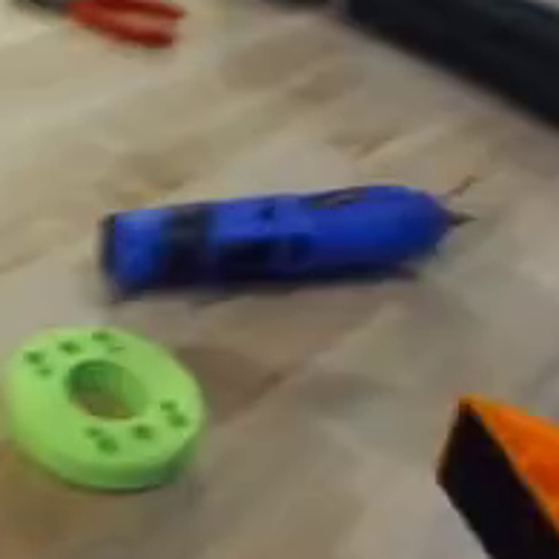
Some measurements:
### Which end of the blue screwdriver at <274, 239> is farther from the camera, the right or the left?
The right end.

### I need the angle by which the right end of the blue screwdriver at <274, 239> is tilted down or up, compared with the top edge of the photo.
Up by 5°.

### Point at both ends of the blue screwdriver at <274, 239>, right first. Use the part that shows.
<465, 222> and <101, 255>

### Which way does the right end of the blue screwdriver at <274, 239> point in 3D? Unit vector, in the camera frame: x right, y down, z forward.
(0.88, -0.08, 0.47)

